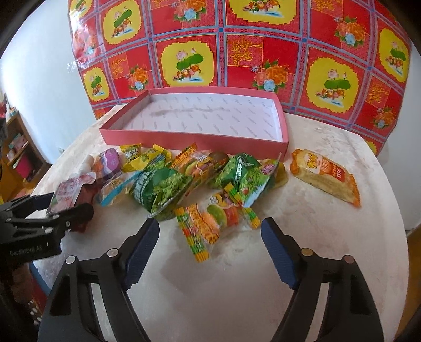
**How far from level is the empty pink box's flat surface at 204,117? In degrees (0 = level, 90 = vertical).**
1 deg

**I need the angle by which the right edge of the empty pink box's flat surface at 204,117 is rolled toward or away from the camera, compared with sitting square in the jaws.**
3 deg toward

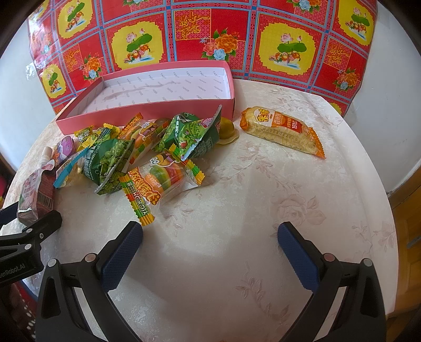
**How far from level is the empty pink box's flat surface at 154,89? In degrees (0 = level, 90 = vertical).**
1 deg

